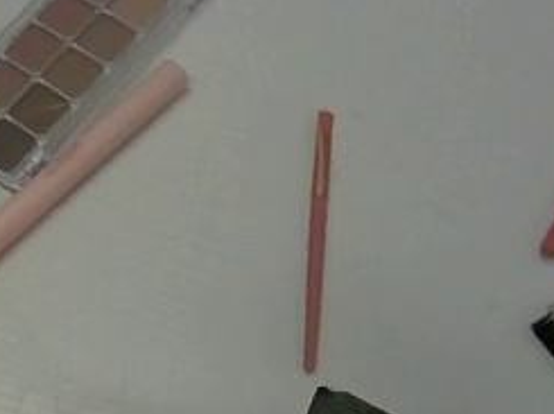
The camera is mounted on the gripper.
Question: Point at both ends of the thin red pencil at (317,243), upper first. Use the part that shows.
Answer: (324,111) and (309,372)

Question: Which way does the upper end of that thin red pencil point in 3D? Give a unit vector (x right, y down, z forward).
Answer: (0.06, -0.90, 0.44)

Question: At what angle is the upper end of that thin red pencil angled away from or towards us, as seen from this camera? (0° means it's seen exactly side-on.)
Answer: 24 deg away from us.

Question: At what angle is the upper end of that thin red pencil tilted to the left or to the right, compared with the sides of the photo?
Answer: 3 deg to the right.

